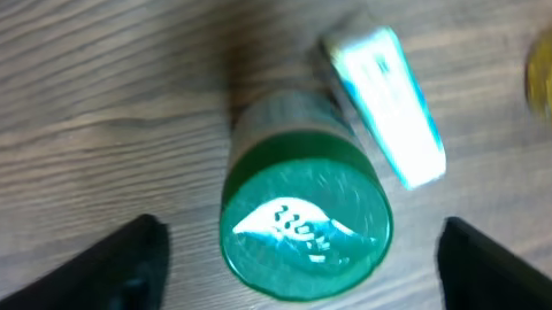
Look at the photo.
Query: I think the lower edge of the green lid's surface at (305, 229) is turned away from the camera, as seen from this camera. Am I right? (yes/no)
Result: yes
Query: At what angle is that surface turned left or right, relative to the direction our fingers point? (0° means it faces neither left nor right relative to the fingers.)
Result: 3° right
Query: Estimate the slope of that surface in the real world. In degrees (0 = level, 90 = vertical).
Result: 6°
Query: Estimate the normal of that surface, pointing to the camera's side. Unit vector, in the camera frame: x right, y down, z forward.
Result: [0.01, 0.38, -0.93]
